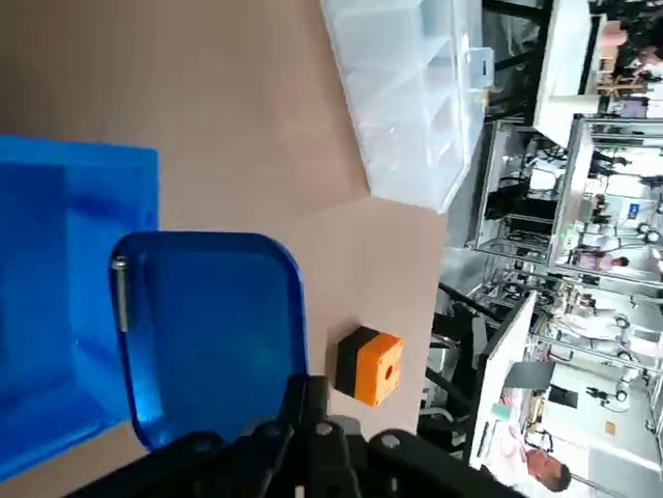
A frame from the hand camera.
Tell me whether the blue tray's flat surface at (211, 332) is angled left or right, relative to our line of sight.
Left.

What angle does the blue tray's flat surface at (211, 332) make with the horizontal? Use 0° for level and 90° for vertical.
65°.

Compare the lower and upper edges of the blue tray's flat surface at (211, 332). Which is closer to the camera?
The upper edge.

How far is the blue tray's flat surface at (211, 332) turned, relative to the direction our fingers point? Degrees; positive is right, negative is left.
-9

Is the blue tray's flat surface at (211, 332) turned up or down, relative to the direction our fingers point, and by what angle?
5° down.

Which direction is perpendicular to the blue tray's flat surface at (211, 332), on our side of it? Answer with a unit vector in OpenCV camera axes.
x=-0.17, y=0.20, z=-0.97

